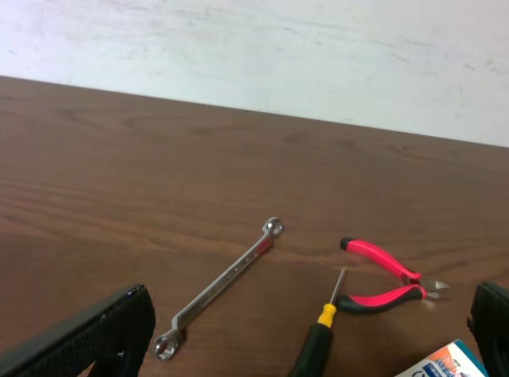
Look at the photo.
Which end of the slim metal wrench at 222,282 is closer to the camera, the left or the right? Left
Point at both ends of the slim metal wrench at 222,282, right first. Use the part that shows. 283,223 and 151,351
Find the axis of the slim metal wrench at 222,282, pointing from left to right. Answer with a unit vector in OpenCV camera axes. x=0.59, y=-0.43, z=0.68
